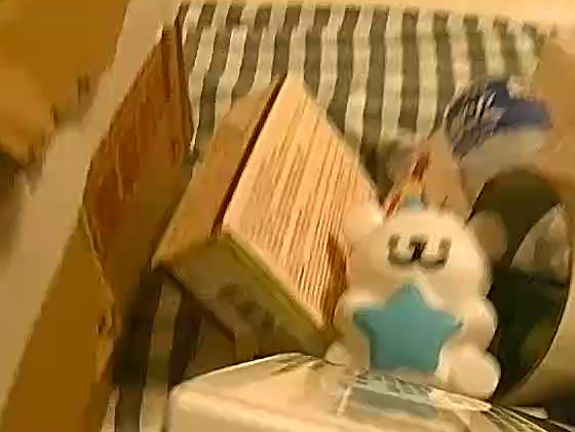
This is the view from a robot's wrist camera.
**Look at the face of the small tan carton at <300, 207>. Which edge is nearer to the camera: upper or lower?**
Lower

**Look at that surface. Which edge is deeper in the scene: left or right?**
Right

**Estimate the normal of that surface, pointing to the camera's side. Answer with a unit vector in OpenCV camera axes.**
(0.67, -0.49, -0.57)

